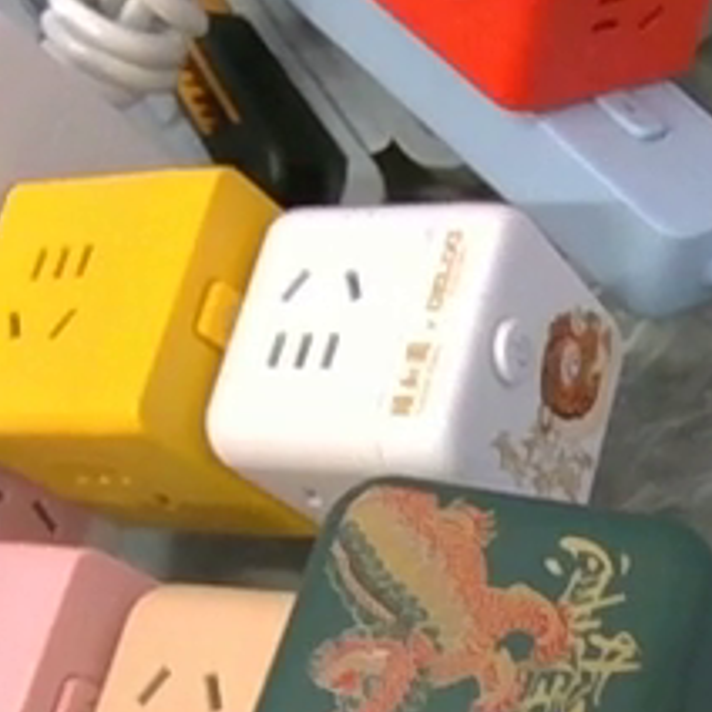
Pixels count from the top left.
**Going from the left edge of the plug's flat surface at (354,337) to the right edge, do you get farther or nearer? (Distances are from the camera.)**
nearer

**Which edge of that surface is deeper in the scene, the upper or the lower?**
upper

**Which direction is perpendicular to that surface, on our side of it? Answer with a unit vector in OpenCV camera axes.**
[-0.53, -0.47, -0.71]

